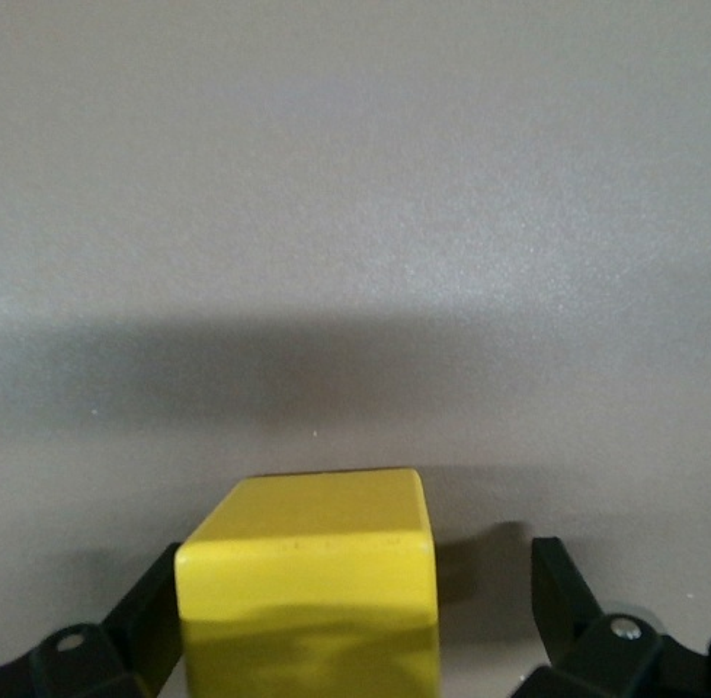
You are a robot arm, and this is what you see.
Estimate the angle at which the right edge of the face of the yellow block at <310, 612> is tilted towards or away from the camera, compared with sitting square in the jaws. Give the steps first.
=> Normal (right, down, forward): (-0.08, 0.04, -1.00)
Line between the fingertips: (1.00, -0.01, -0.08)
Result: 0 degrees.
